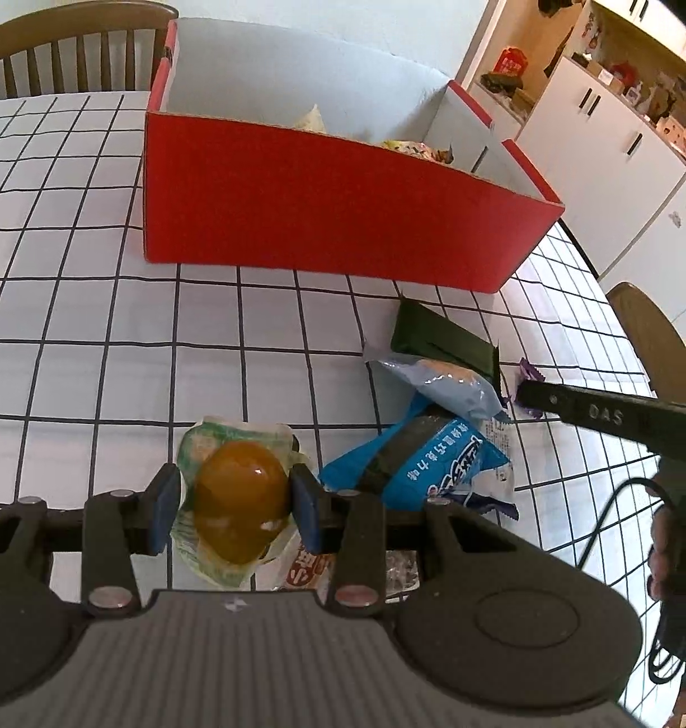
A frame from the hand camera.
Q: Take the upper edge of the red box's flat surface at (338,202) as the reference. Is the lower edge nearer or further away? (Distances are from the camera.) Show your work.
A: Normal (right, down, forward): x=0.14, y=0.91, z=-0.39
Result: further away
